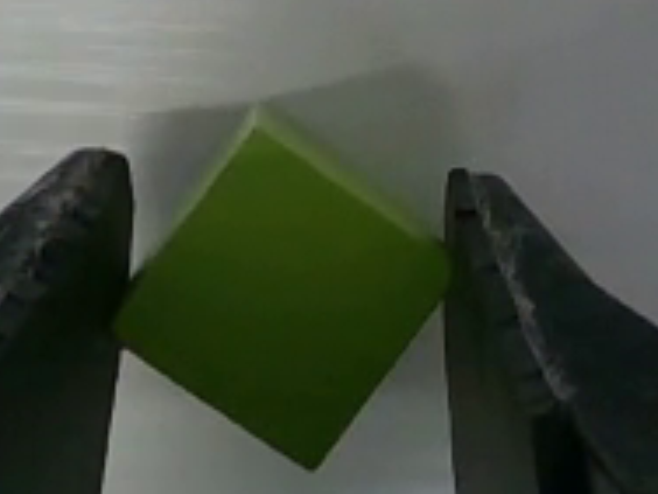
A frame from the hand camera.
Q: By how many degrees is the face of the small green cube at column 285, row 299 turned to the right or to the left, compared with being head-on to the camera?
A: 2 degrees to the left
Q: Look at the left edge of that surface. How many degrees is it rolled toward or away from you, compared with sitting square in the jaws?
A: 0 degrees
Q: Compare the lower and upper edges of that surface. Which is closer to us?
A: the upper edge
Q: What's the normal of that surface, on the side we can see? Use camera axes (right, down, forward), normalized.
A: [-0.01, 0.20, -0.98]
